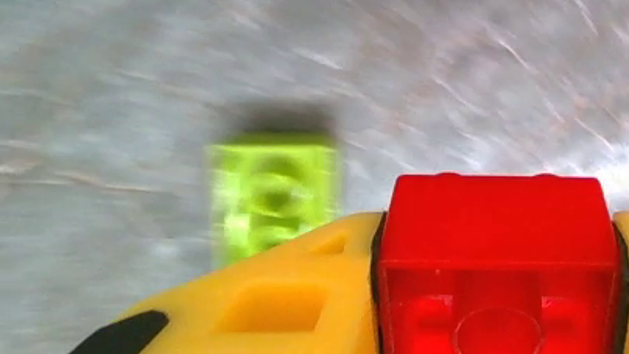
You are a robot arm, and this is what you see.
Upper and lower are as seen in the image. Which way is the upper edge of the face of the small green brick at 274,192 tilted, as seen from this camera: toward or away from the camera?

toward

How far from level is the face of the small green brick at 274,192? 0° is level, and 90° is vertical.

3 deg

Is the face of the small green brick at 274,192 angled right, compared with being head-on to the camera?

nope

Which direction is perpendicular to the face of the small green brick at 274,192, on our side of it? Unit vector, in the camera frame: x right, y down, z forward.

(-0.16, 0.39, -0.91)

